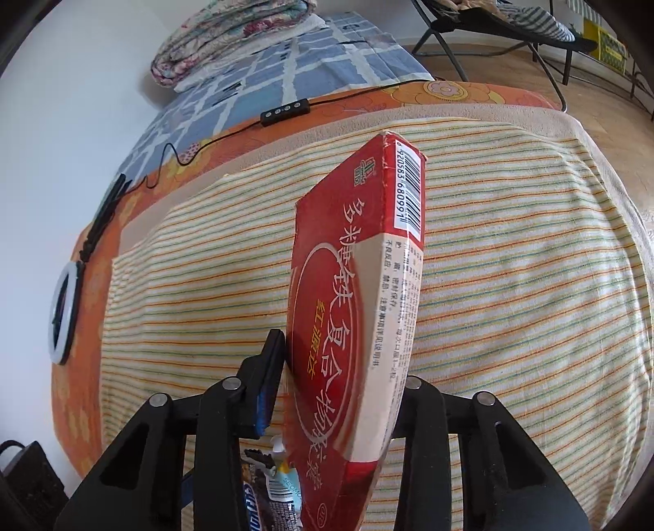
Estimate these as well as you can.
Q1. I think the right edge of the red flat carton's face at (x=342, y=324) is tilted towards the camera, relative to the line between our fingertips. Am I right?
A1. Yes.

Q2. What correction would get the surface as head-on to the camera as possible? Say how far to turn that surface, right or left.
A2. Turn it right by 59°.

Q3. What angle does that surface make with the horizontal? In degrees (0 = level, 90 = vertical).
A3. 46°.

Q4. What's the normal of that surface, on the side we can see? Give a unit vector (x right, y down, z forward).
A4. [-0.89, -0.15, -0.44]

